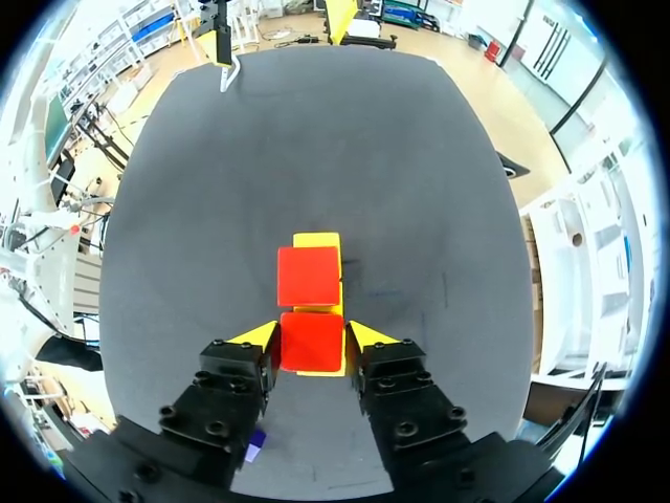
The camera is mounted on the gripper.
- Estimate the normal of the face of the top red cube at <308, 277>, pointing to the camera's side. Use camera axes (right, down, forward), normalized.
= [0.07, -0.24, -0.97]
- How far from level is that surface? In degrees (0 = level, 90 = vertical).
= 1 deg
